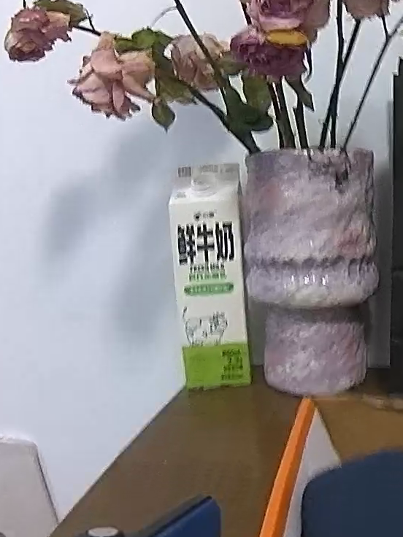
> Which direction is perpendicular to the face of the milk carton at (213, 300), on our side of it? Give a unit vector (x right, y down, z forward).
x=-0.14, y=0.15, z=-0.98
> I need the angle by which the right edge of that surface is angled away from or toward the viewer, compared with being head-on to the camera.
7 degrees toward
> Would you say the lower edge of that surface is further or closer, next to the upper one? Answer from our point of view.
further
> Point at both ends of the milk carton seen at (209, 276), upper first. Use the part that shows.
(203, 164) and (219, 388)
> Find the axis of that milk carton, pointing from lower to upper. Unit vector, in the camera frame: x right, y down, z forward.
x=-0.08, y=-0.99, z=-0.13
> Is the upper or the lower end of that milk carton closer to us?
upper
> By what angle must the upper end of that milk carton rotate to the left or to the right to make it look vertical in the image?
turn it 4 degrees right
